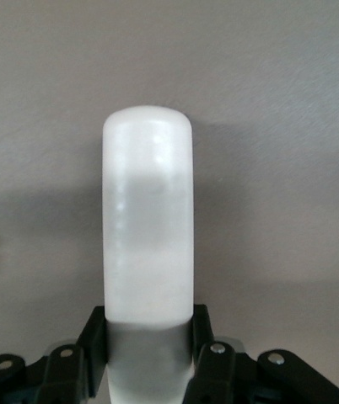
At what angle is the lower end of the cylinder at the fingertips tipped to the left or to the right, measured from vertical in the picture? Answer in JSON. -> {"direction": "none", "degrees": 0}
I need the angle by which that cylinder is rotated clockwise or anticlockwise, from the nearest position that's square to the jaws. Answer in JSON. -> {"direction": "clockwise", "degrees": 1}
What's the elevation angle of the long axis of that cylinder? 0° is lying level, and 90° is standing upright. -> 5°.
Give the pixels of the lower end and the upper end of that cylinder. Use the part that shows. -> (149, 403) and (147, 106)
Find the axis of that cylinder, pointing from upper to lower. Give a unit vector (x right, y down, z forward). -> [0.00, 1.00, 0.05]
